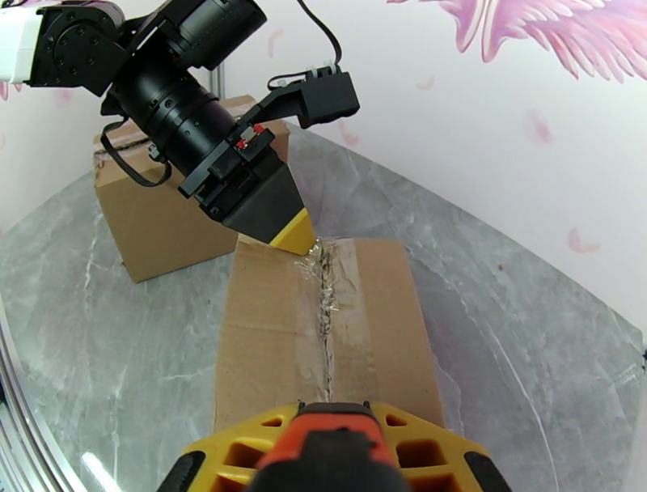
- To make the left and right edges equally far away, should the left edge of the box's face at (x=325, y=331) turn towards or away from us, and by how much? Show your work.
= Normal (right, down, forward): x=0.06, y=-0.74, z=-0.67
Result: Turn it away from us by 4 degrees
